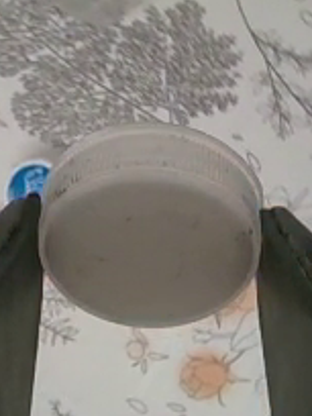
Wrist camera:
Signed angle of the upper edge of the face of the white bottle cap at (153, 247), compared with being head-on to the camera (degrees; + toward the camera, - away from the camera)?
42
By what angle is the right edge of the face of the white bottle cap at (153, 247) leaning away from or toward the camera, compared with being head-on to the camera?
2 degrees toward the camera
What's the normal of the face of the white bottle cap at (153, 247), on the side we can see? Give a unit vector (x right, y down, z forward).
(-0.03, 0.63, -0.78)
